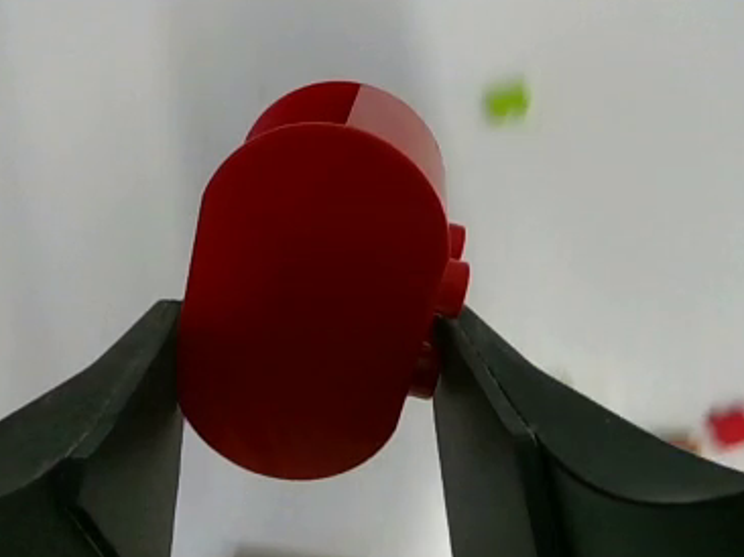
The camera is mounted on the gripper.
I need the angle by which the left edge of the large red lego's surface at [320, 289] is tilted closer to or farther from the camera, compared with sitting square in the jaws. farther by 5 deg
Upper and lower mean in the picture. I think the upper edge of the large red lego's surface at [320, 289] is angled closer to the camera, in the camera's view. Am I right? yes
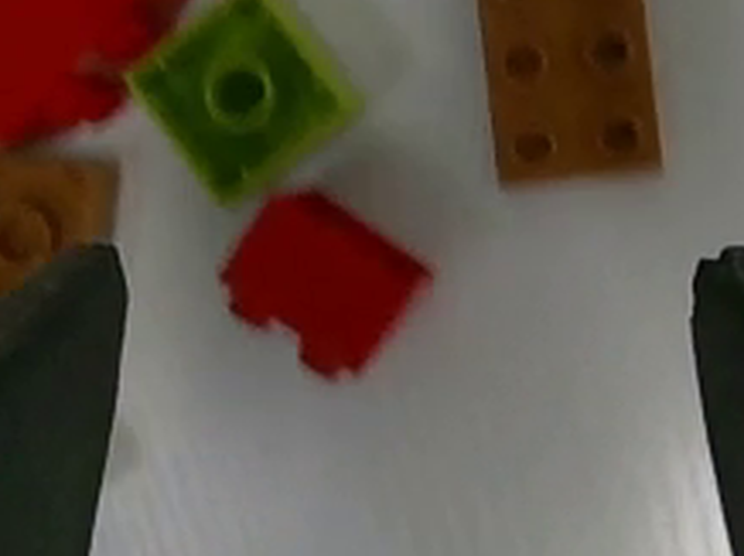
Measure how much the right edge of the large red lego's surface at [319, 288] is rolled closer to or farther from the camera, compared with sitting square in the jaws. closer by 8 deg
